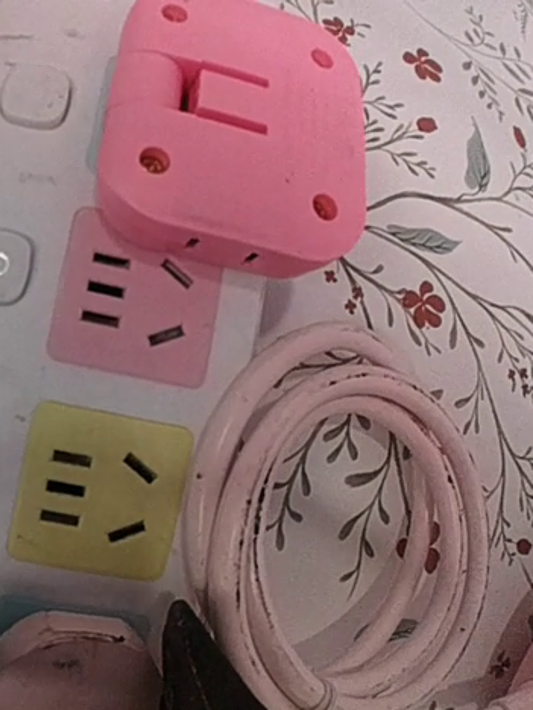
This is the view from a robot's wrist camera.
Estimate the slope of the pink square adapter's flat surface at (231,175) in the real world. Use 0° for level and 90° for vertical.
6 degrees.
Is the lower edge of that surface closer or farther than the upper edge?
Closer.
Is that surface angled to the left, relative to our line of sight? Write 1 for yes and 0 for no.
0
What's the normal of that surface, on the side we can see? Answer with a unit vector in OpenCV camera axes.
[0.38, -0.10, -0.92]
